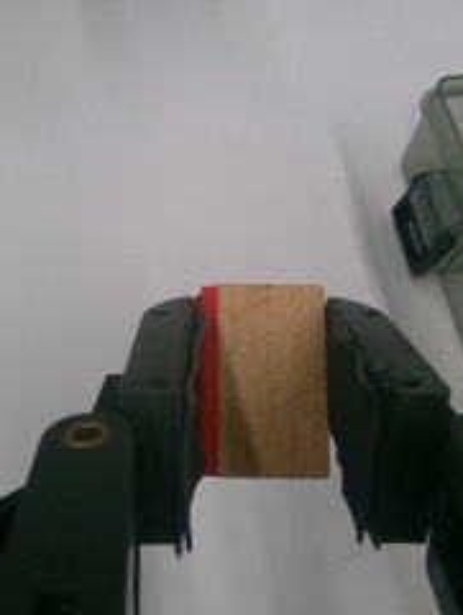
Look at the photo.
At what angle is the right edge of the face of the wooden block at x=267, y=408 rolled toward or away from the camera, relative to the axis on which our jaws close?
Away from the camera by 4°.
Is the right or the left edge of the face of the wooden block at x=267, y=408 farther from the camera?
The right edge.
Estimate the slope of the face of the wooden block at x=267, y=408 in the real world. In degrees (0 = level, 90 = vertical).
31°.
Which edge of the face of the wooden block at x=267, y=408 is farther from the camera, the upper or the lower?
The lower edge.
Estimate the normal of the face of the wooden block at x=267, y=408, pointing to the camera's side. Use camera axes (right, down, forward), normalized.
[0.11, 0.16, -0.98]
